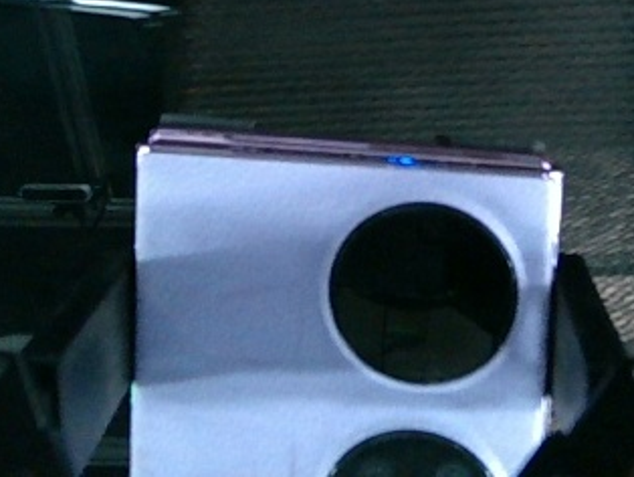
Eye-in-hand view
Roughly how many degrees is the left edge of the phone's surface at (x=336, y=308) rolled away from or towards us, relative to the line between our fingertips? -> Away by 3 degrees.
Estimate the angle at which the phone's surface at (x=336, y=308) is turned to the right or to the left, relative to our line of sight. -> Left by 8 degrees.
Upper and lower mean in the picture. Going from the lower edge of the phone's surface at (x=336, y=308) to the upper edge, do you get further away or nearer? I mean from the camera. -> Nearer.
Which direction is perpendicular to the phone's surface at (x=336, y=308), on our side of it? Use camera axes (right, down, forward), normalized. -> (-0.15, 0.38, -0.91)
